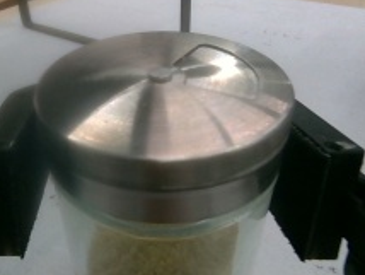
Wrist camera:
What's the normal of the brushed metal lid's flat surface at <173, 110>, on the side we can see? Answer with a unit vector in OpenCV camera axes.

(0.05, -0.74, -0.67)

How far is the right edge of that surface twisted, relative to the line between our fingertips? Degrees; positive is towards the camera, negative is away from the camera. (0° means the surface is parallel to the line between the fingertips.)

4

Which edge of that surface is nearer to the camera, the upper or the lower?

the lower edge

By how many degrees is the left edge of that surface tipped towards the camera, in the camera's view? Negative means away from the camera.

3

